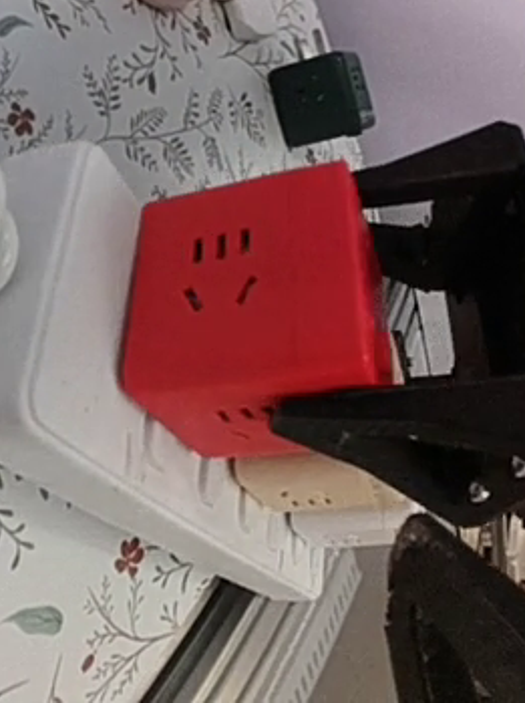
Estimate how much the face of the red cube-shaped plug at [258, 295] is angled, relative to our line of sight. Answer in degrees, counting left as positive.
15
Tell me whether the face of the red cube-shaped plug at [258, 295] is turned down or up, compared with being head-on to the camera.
up
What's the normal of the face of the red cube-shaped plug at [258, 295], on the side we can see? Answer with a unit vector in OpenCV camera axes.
(-0.23, -0.37, -0.90)
